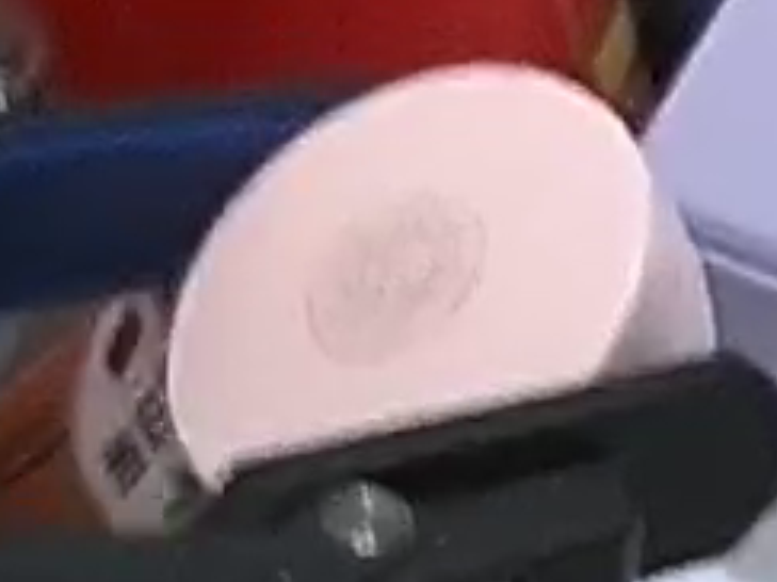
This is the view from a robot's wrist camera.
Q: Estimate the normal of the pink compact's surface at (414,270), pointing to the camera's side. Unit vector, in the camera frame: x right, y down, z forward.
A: x=-0.45, y=-0.56, z=-0.69
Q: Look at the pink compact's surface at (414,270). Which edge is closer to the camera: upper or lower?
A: Lower
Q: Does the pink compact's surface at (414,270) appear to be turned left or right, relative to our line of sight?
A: Left
